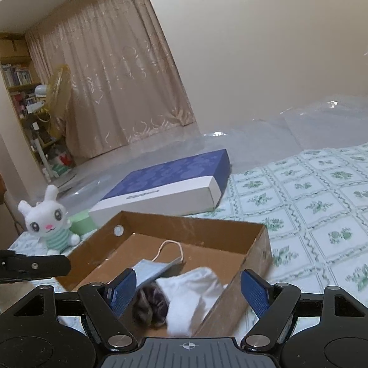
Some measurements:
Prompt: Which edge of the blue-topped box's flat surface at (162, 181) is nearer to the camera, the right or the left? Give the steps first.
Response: Normal (right, down, forward): [-0.33, -0.88, -0.34]
Result: the right edge

